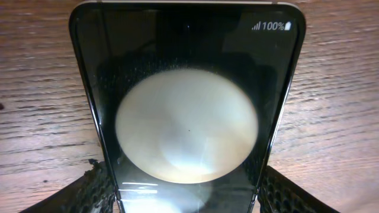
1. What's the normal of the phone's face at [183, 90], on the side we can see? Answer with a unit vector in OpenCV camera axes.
x=0.02, y=0.41, z=-0.91
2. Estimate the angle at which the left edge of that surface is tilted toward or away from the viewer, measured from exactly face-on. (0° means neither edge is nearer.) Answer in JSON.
{"direction": "none", "degrees": 0}
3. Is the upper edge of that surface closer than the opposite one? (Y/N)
Y
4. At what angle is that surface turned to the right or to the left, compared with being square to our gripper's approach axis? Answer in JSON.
{"direction": "right", "degrees": 2}
